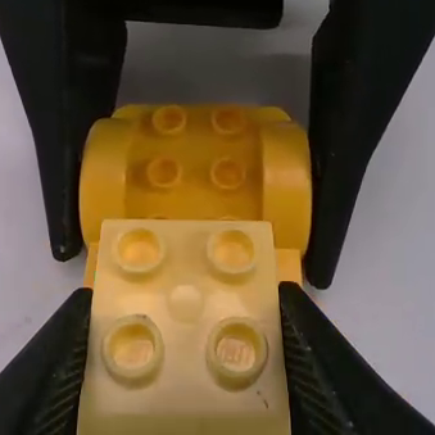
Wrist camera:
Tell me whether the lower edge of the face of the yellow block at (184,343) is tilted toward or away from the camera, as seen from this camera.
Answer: Toward the camera
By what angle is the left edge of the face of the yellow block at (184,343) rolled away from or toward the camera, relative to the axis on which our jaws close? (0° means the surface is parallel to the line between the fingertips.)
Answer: 1° away from the camera
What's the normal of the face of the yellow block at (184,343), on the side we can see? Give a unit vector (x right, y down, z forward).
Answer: x=0.03, y=-0.43, z=-0.90
